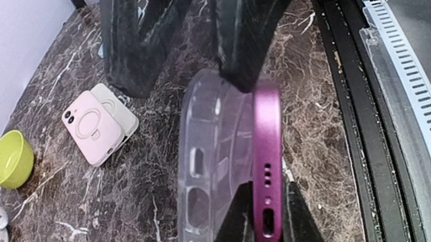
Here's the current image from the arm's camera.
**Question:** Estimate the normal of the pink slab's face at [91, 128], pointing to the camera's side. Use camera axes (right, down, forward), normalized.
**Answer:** [-0.35, -0.48, -0.80]

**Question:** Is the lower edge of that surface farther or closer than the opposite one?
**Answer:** Closer.

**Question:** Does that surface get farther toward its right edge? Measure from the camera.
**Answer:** No.

